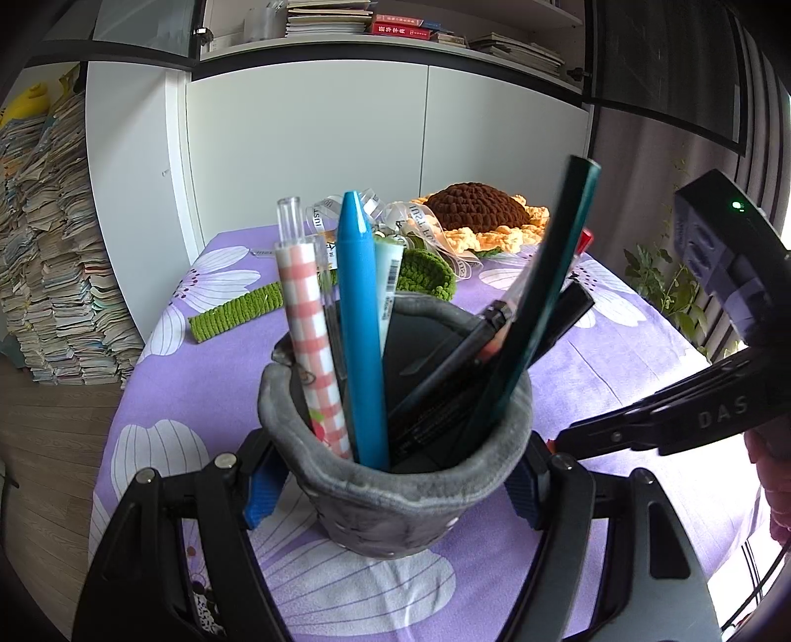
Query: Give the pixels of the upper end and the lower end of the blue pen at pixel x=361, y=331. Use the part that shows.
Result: x=354, y=191 and x=374, y=471
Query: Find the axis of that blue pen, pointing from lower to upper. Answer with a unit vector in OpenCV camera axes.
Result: [-0.03, -0.97, -0.25]
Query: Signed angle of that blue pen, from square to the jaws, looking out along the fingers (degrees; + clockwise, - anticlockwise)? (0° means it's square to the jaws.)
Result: -2
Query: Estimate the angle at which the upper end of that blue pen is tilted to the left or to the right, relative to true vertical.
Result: 3 degrees left.
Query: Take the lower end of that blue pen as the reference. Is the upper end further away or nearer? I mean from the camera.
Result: Nearer.
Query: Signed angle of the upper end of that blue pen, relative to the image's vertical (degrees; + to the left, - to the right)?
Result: 4
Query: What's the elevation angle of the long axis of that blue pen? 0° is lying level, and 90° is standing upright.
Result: 67 degrees.
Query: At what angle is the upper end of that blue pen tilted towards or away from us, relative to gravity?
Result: 23 degrees away.
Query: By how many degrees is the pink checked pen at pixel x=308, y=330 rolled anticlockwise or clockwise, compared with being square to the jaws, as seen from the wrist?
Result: 8 degrees anticlockwise.
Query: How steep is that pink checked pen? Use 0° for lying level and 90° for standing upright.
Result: 64 degrees.
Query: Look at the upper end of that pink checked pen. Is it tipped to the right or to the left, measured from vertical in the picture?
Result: Left.
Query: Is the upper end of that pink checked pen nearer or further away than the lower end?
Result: Nearer.
